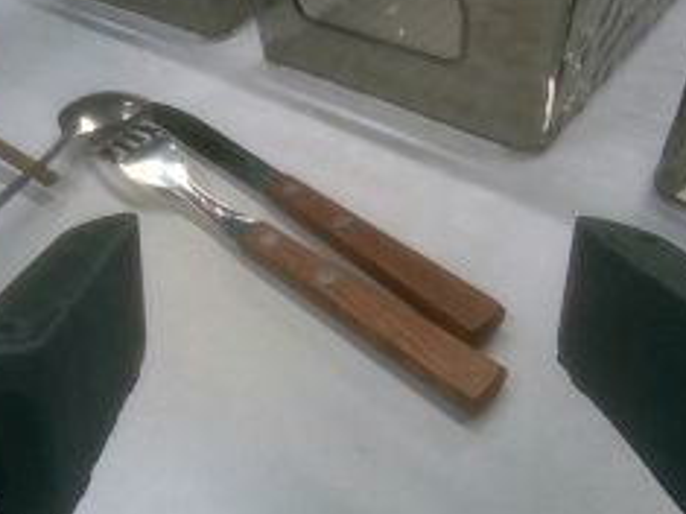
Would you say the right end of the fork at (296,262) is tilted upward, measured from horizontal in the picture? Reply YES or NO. NO
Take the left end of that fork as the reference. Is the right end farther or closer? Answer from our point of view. Closer
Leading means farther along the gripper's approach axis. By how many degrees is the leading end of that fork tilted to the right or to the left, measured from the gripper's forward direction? Left by 44°
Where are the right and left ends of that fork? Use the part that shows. (491,399) and (107,130)
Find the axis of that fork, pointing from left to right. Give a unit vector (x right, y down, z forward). x=0.72, y=0.47, z=-0.51
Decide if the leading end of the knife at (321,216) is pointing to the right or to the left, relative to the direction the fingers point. Left
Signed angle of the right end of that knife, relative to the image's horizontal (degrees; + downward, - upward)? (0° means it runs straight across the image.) 33
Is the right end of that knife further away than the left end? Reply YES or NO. NO
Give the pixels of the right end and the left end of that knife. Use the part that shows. (494,330) and (152,104)
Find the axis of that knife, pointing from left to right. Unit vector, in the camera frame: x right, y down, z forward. x=0.69, y=0.48, z=-0.54
